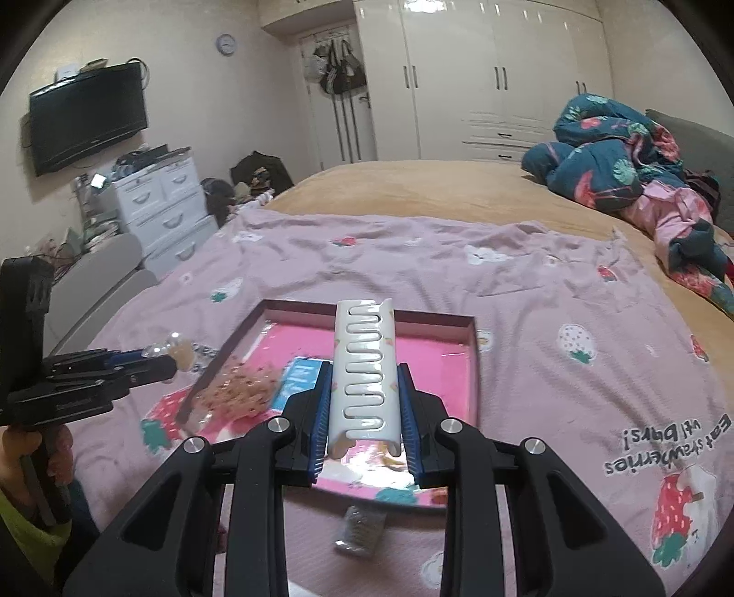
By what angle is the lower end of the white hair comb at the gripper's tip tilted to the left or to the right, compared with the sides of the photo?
0 degrees

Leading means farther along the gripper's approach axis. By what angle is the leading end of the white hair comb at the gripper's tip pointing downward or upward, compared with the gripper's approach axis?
30 degrees up

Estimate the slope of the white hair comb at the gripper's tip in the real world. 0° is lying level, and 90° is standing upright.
5 degrees

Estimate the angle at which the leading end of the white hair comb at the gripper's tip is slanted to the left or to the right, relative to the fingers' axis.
0 degrees

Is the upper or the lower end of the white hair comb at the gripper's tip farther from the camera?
upper

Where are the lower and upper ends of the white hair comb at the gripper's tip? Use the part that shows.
(364,458) and (364,299)

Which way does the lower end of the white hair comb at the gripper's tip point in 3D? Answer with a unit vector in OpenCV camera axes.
[0.01, 0.69, -0.72]

